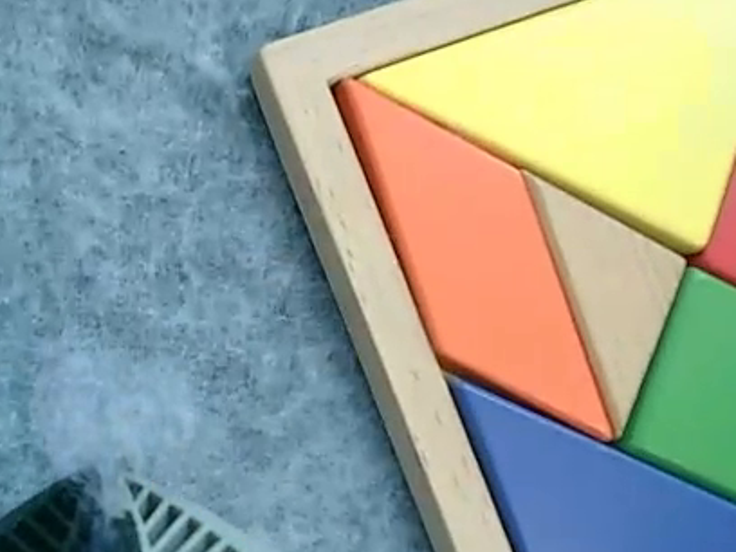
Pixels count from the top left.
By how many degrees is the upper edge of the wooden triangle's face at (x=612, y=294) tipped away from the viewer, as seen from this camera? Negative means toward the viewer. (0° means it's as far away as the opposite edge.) 10
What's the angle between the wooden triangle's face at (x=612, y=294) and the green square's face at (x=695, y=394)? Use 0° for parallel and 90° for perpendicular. 1°
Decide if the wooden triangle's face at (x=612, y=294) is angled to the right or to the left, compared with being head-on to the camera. right
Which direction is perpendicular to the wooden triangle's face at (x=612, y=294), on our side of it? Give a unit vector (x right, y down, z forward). [0.37, -0.17, -0.92]
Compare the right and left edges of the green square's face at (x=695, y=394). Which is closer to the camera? left
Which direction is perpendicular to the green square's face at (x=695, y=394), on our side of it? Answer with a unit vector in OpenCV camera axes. [0.35, -0.15, -0.92]
